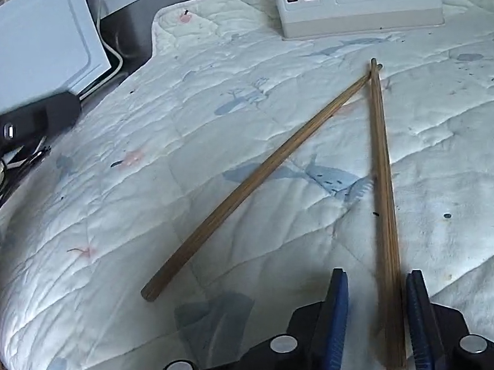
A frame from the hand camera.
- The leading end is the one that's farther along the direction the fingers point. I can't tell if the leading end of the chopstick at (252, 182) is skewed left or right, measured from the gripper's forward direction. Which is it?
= right
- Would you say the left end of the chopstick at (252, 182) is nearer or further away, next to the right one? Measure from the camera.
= nearer
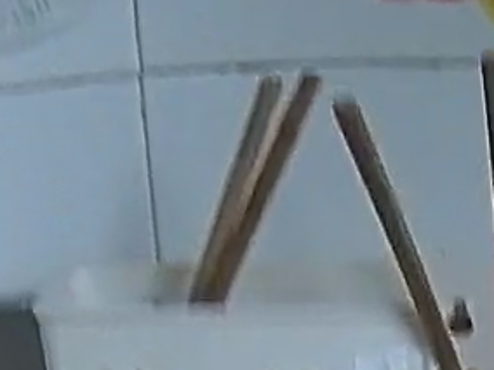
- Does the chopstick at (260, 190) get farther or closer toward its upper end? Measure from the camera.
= closer
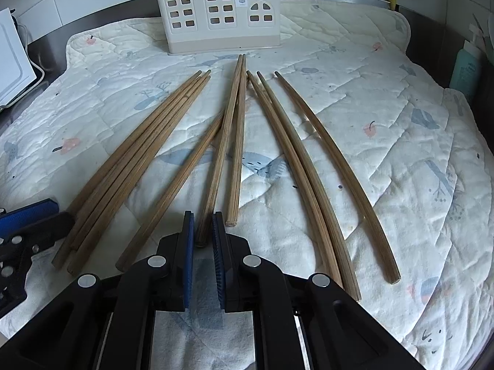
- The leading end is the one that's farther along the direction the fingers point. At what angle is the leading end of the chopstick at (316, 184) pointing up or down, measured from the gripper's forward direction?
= 31 degrees up
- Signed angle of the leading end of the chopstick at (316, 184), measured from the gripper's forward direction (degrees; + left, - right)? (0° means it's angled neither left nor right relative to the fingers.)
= 3
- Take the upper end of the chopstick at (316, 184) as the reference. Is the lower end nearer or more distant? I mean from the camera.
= nearer
